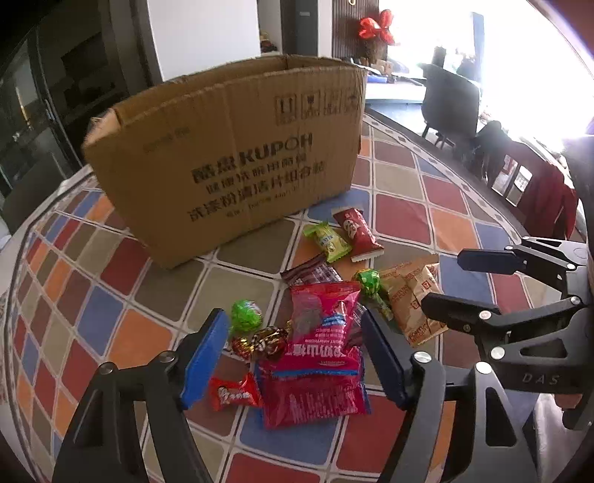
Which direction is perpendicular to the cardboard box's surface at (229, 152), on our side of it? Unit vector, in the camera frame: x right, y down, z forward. x=0.49, y=0.70, z=-0.52
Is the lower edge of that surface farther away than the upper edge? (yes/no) yes
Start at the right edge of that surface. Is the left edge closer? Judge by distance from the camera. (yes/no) yes
